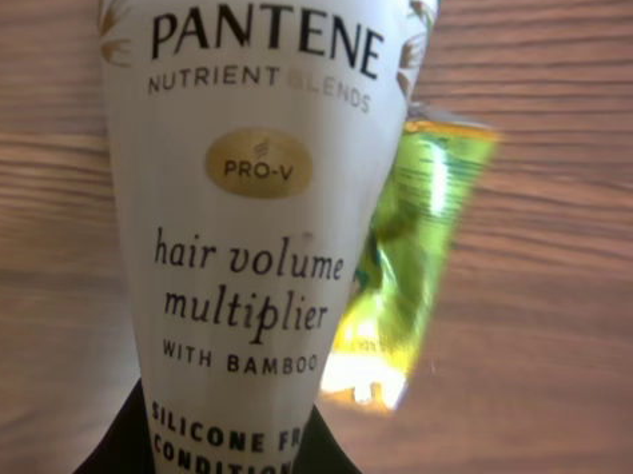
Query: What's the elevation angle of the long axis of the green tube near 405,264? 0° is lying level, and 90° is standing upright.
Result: 5°
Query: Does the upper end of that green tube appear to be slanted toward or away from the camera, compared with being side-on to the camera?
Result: toward the camera
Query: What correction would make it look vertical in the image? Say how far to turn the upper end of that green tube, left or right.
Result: turn it left by 17°
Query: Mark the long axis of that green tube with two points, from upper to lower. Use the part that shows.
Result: 453,110 and 358,412
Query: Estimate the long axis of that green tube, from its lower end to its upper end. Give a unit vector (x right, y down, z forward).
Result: x=0.20, y=-0.92, z=-0.35
